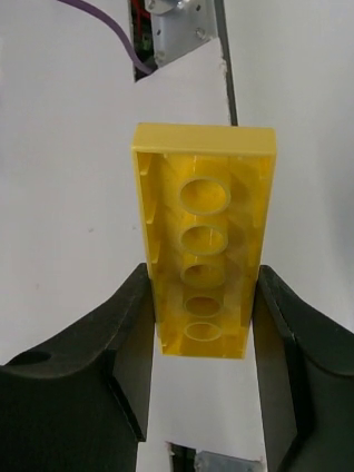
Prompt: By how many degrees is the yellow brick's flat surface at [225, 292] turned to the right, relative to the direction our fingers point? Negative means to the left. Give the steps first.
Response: Normal (right, down, forward): [-0.12, 0.71, -0.69]
Fingers: [0.04, -0.79, 0.61]
Result: -4

